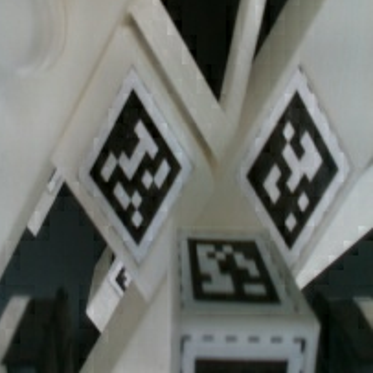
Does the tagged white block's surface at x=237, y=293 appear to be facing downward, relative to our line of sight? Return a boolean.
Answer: False
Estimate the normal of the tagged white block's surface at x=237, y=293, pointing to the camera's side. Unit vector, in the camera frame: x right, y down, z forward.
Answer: (0.02, -0.96, -0.29)
